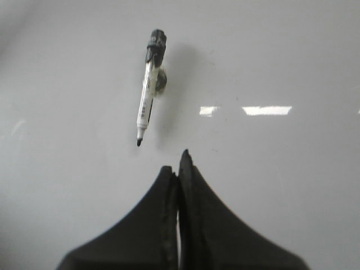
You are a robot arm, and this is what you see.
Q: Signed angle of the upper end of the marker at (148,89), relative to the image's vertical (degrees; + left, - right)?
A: -11
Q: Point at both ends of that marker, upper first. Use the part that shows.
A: (159,29) and (137,145)
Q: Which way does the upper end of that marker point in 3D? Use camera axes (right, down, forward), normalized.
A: x=0.19, y=-0.97, z=-0.12
